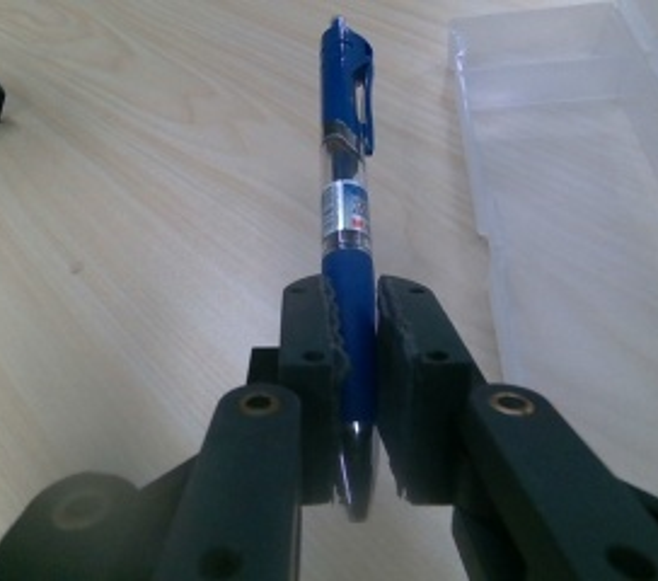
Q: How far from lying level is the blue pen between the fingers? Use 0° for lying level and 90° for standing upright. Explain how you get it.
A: Ends: upper column 338, row 18; lower column 364, row 519
Axis, lower to upper (right, down, forward): x=-0.02, y=-0.88, z=0.48
Up: x=-0.11, y=-0.58, z=-0.81
Result: 8°
